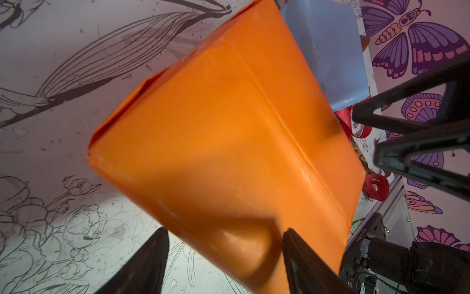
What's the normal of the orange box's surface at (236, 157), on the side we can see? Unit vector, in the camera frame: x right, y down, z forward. (0.51, -0.06, -0.86)
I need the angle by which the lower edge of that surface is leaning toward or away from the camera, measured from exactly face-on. toward the camera by 1 degree
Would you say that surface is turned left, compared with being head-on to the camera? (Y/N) N
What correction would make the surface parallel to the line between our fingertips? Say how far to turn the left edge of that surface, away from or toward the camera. turn it away from the camera by 28 degrees
